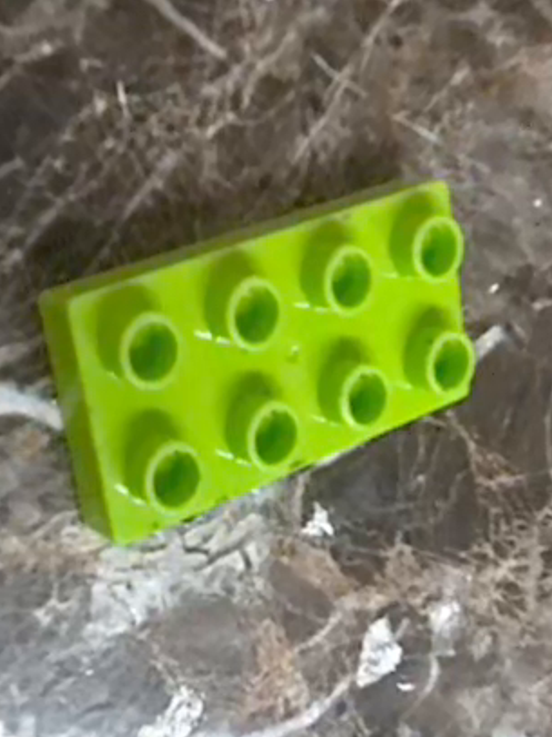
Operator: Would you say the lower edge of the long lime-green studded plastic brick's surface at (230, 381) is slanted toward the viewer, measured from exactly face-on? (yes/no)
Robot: No
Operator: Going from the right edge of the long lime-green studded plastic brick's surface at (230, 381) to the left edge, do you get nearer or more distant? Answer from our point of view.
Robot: Nearer
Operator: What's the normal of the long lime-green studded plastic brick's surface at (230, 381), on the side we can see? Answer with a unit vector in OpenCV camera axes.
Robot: x=0.58, y=0.14, z=-0.80
